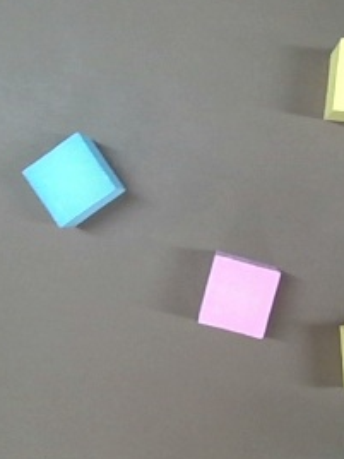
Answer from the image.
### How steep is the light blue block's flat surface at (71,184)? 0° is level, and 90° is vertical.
1°

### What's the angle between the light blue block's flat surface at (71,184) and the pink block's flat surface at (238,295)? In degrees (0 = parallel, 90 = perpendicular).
0°

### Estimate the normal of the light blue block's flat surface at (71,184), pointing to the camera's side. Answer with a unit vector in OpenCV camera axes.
x=-0.07, y=0.04, z=-1.00

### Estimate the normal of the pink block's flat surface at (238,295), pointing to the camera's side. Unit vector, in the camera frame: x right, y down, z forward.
x=-0.06, y=0.04, z=-1.00

